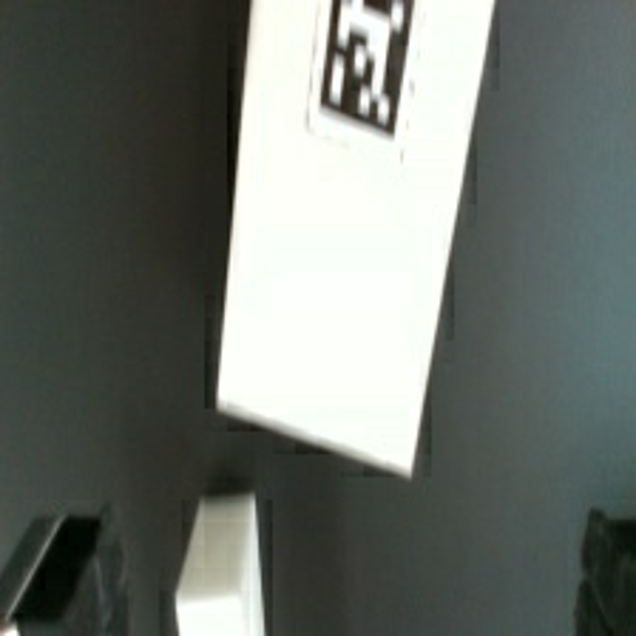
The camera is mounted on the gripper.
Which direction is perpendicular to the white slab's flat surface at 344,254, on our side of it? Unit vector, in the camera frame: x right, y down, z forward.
(-0.01, 0.32, -0.95)
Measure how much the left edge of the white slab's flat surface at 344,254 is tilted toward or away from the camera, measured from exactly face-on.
3° toward
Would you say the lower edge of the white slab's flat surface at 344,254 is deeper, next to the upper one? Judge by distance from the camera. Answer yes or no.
yes
